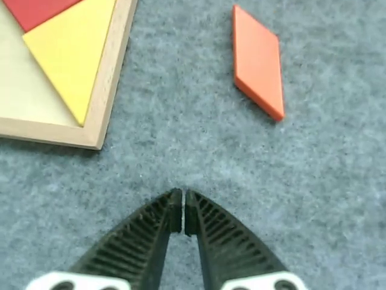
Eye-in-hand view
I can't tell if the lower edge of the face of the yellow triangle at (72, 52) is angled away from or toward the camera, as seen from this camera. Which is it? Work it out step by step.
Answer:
Normal (right, down, forward): x=-0.01, y=-0.25, z=-0.97
Result: toward the camera
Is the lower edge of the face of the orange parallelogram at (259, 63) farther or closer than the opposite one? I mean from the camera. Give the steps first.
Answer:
Normal (right, down, forward): x=-0.02, y=-0.25, z=-0.97
Result: closer
